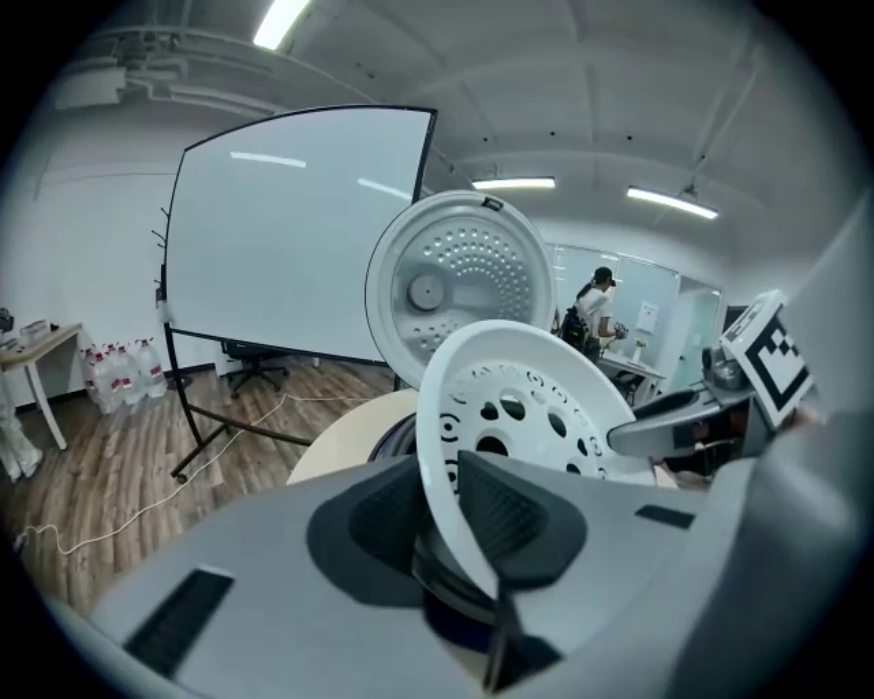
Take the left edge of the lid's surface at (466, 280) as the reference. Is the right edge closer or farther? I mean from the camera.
Farther

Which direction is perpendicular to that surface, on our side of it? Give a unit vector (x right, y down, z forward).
x=0.33, y=0.26, z=-0.91

